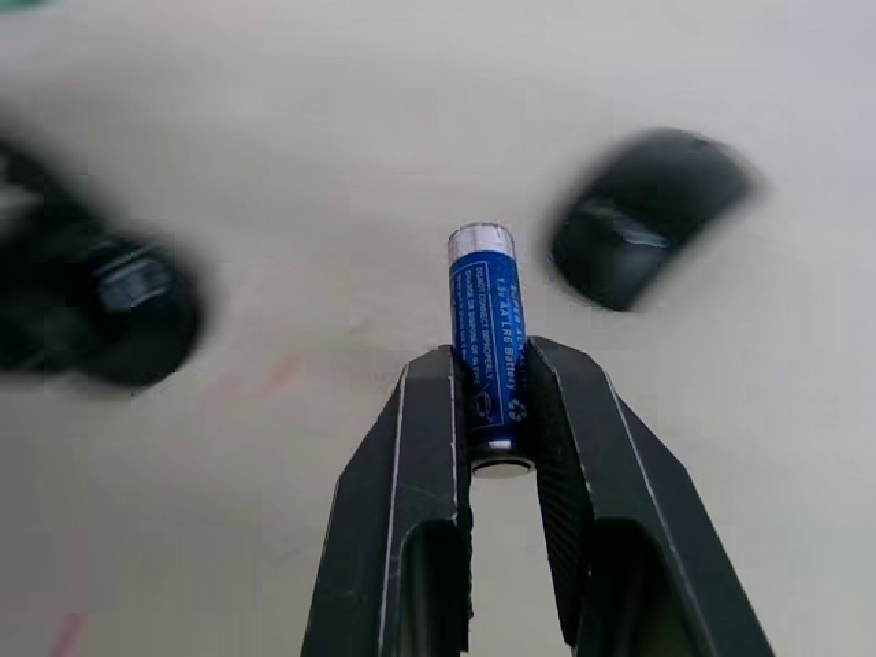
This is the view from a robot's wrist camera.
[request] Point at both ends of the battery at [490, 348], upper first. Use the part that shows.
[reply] [478, 223] and [501, 476]
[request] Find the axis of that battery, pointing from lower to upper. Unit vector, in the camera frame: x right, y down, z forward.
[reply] [-0.02, -0.82, 0.57]
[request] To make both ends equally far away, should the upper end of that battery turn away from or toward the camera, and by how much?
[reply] Turn it 35 deg toward the camera
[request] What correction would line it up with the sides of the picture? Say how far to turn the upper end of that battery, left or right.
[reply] Turn it 5 deg right
